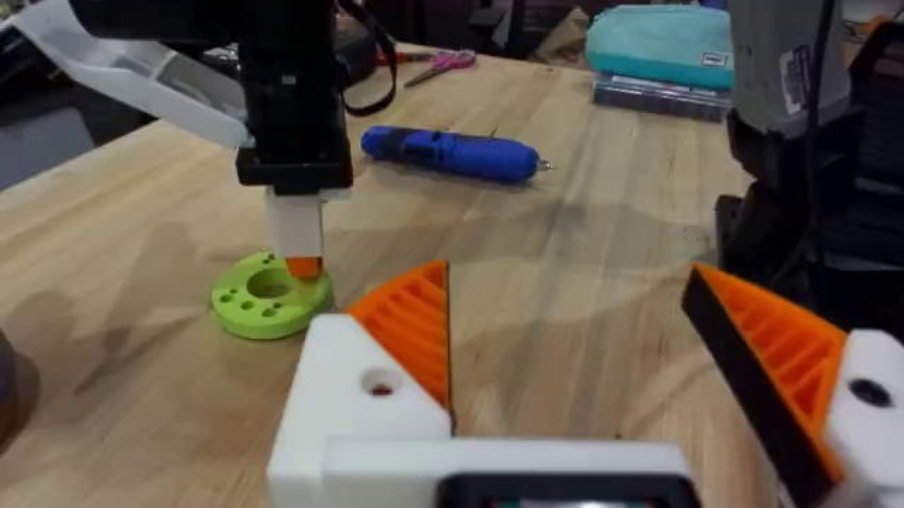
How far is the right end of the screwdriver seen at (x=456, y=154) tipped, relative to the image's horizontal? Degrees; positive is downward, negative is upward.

9

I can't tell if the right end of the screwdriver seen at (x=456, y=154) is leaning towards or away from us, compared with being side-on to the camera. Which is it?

towards

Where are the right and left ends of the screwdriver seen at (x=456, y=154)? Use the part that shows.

(x=549, y=169) and (x=362, y=139)

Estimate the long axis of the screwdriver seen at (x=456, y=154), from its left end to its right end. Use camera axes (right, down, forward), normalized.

[0.94, 0.20, -0.26]

